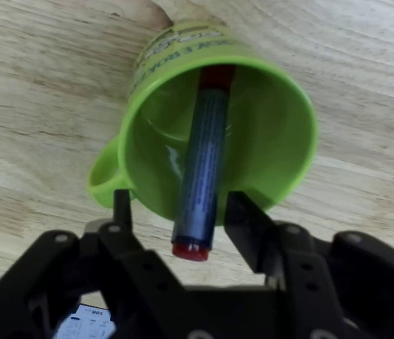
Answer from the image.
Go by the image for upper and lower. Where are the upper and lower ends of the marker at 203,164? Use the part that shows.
219,65 and 187,259

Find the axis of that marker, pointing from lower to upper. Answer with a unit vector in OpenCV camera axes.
x=0.14, y=-0.88, z=0.44

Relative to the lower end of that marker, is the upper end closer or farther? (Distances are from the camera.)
farther

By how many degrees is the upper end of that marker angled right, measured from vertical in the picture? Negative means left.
9

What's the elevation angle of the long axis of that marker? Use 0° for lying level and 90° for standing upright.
54°

